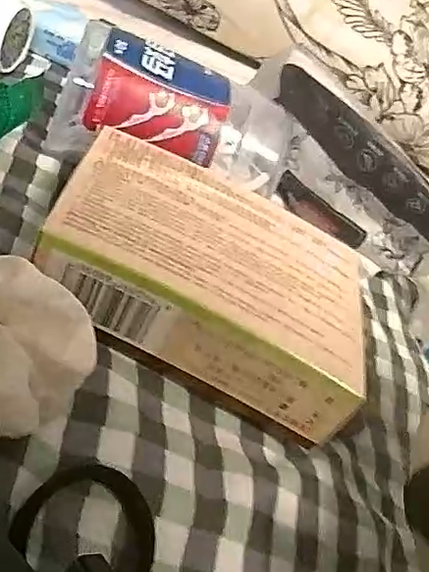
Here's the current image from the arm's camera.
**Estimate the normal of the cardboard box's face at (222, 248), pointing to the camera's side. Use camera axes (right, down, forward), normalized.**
x=0.44, y=-0.68, z=-0.60

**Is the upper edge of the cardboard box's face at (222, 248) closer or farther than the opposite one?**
farther

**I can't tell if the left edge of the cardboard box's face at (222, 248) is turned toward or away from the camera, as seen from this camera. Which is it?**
toward

